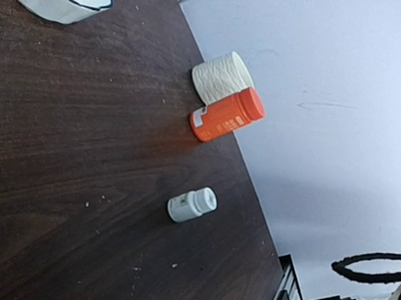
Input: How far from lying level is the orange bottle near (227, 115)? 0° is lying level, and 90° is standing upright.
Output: 90 degrees
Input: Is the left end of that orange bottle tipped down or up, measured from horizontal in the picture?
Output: Down
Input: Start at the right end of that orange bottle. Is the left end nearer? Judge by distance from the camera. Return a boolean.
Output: False
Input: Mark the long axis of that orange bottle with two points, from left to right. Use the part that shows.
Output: (193, 130) and (260, 101)
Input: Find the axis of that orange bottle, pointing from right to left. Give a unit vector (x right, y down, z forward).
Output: (-0.84, 0.36, 0.40)
